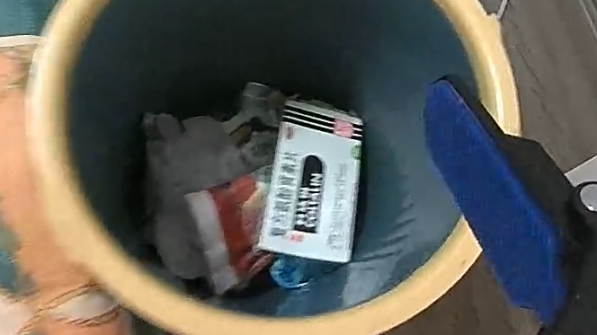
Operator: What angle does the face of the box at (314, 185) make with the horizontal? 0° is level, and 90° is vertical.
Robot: 11 degrees
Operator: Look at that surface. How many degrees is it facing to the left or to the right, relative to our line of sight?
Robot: 21 degrees to the right
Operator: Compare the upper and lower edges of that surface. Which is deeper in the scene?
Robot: the upper edge
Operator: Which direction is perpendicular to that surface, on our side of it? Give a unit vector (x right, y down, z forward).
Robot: [0.32, -0.30, -0.90]
